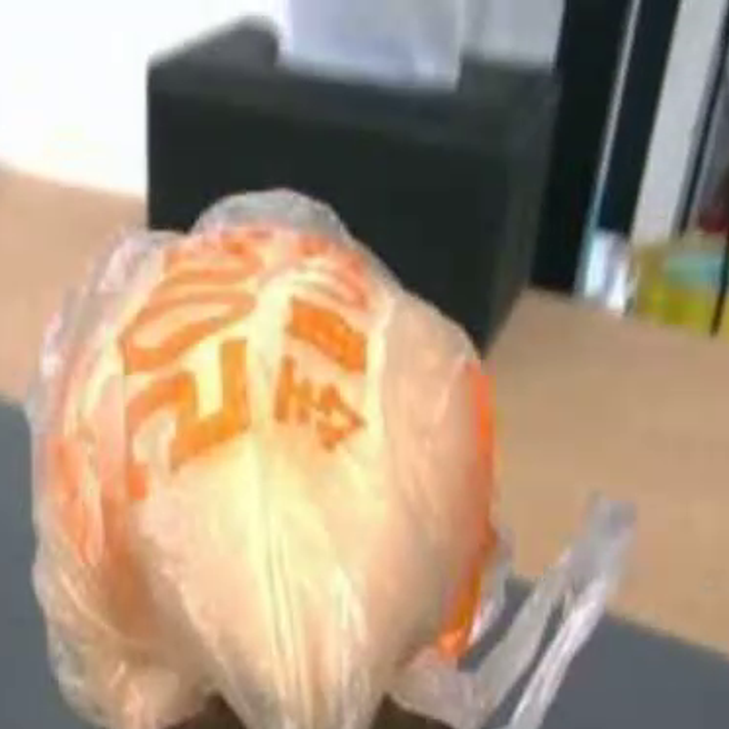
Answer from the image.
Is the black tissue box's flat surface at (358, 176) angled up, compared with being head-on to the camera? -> No.
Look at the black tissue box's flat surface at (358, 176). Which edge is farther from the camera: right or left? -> Left.
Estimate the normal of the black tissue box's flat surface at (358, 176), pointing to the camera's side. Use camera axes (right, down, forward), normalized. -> x=-0.32, y=0.32, z=-0.89
